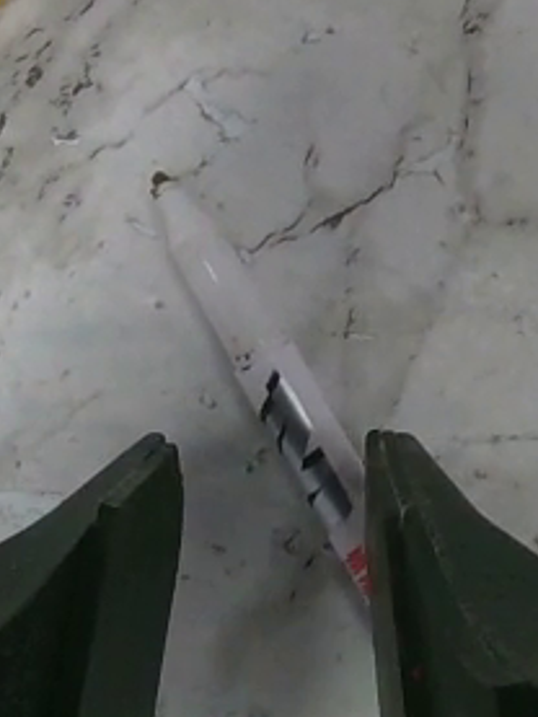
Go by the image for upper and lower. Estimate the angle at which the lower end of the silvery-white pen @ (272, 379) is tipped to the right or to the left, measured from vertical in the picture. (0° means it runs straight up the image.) Right by 29 deg
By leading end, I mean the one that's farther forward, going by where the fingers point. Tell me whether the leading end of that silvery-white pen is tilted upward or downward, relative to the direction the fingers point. Up
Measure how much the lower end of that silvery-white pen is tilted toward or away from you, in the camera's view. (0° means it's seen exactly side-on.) Away by 7 deg
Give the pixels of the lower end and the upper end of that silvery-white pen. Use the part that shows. (386, 586) and (160, 174)
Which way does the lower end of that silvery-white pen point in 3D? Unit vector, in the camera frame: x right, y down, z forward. (0.48, 0.87, 0.09)
